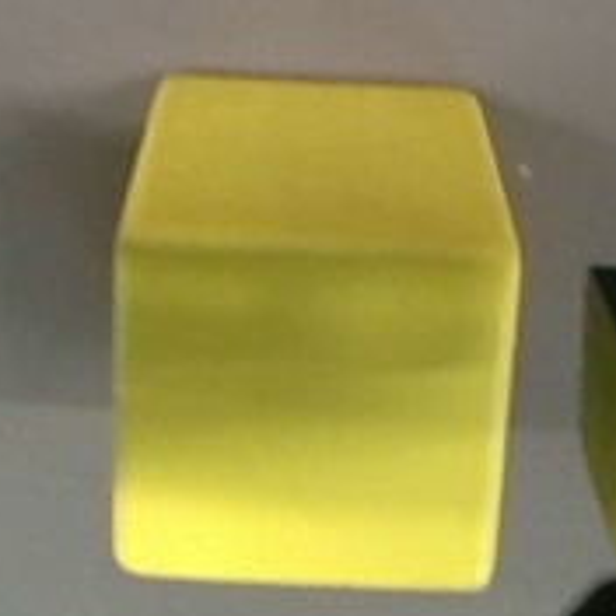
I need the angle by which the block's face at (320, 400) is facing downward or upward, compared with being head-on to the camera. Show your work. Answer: Normal (right, down, forward): (-0.02, 0.54, -0.84)
Result: down by 36 degrees
